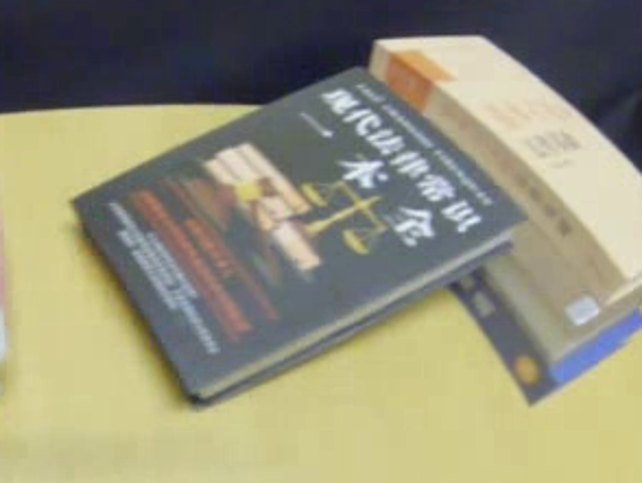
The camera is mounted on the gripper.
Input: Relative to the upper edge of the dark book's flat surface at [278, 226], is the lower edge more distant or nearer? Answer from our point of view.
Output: Nearer.
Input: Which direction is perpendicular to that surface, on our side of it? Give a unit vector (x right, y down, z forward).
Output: x=0.04, y=-0.52, z=-0.85
